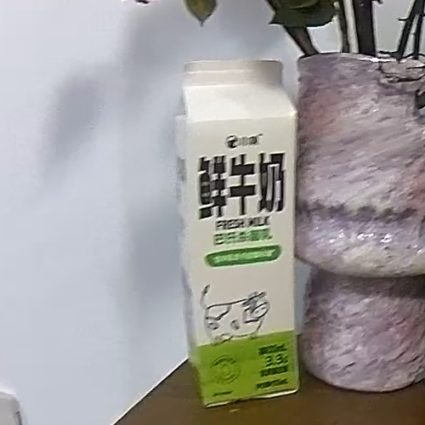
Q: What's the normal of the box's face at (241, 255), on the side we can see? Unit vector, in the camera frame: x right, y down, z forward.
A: (0.15, 0.18, -0.97)
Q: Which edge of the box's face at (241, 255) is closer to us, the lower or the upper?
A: The upper edge
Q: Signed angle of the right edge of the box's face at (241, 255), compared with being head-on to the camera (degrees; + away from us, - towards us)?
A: 12
